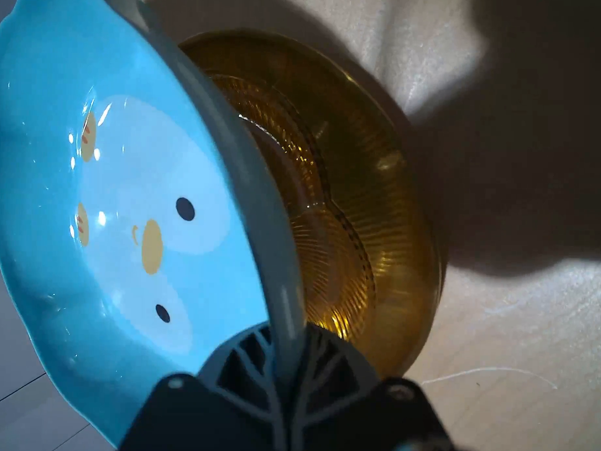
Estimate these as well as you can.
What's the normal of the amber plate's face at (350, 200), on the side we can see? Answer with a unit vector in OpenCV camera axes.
[-0.50, 0.30, -0.81]

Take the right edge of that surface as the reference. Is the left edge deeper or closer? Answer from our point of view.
deeper

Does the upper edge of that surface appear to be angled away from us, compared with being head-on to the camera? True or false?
false

